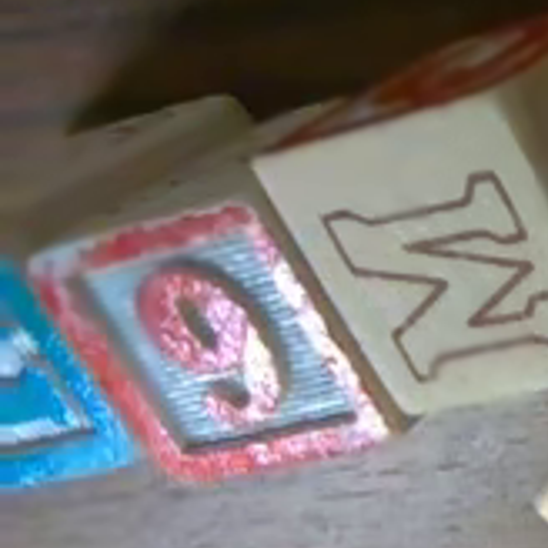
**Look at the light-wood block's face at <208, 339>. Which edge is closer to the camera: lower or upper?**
upper

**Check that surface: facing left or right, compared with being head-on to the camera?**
left

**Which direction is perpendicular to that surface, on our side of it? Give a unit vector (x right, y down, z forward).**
x=-0.62, y=0.51, z=-0.60

